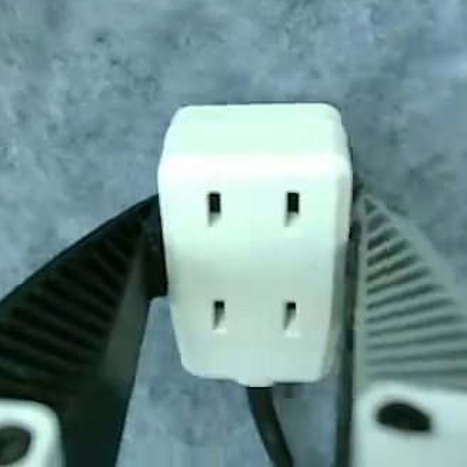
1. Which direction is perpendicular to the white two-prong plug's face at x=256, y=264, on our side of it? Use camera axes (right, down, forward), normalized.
[-0.08, 0.57, -0.82]
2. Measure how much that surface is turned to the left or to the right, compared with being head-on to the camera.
4 degrees to the left
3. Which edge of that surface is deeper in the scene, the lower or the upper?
the lower edge
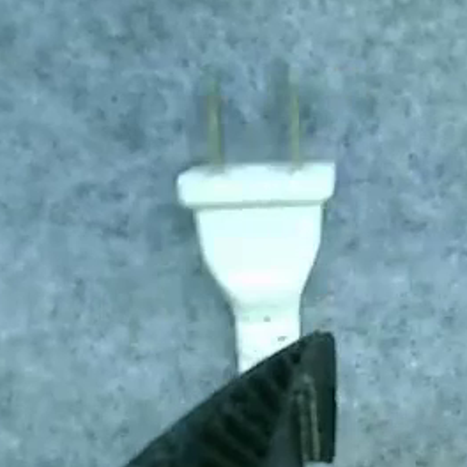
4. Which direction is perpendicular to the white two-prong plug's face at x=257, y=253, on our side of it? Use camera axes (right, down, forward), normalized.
[-0.08, 0.33, -0.94]
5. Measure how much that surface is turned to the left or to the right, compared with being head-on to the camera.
3 degrees to the left
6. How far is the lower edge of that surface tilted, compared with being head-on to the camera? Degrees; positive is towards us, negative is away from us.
-21
